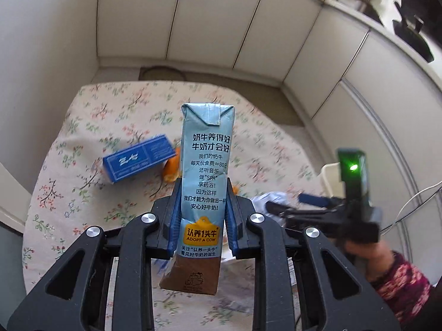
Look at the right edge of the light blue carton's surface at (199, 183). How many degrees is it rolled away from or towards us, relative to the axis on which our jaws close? 2° towards
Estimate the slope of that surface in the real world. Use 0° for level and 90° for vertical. 33°
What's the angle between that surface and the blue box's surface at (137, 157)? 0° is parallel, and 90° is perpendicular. 29°
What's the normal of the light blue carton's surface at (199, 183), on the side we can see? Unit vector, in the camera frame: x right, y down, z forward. x=0.07, y=-0.06, z=-1.00
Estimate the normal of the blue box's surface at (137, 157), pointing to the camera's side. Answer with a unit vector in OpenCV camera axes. x=0.51, y=-0.24, z=-0.83
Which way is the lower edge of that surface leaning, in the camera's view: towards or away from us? Towards
